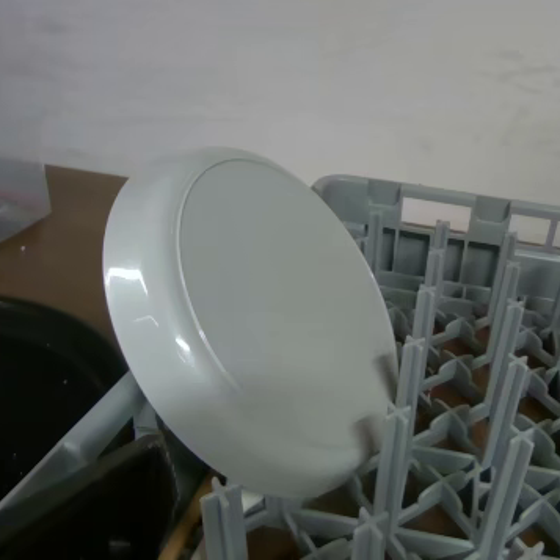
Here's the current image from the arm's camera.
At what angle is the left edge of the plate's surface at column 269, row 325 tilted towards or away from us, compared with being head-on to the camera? 47° towards
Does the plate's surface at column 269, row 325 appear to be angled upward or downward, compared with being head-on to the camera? up
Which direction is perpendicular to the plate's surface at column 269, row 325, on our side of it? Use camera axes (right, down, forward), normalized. (0.71, -0.38, -0.59)
